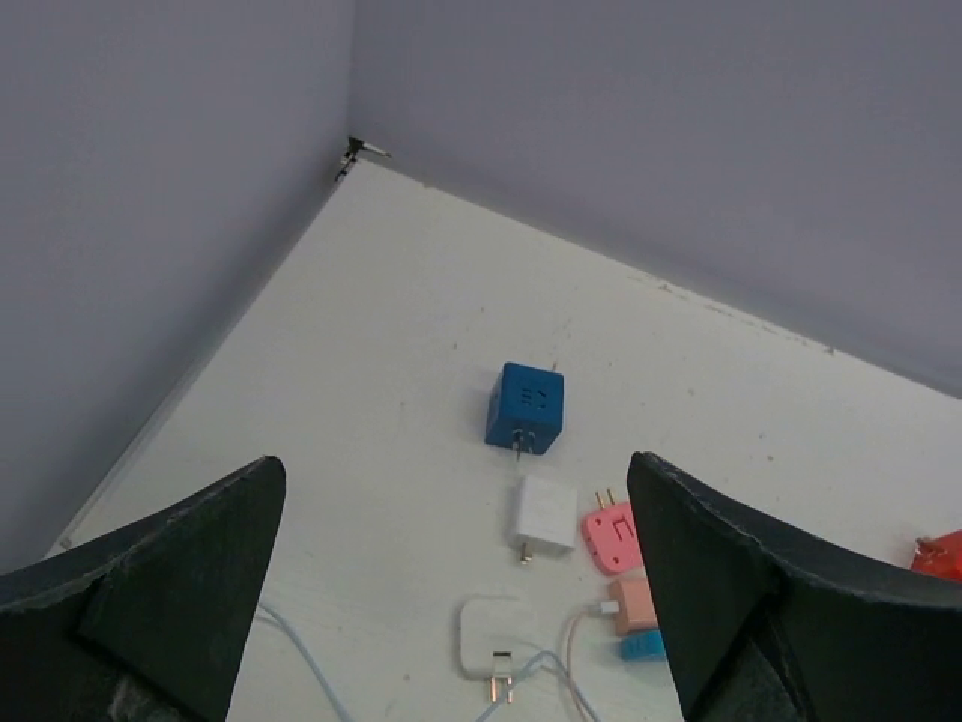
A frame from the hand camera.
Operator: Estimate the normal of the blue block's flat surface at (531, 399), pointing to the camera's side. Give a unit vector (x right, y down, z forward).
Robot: [0.20, -0.53, -0.82]
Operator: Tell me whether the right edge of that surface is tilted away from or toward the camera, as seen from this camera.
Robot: away
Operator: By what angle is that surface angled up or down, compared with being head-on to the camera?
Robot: up by 30 deg
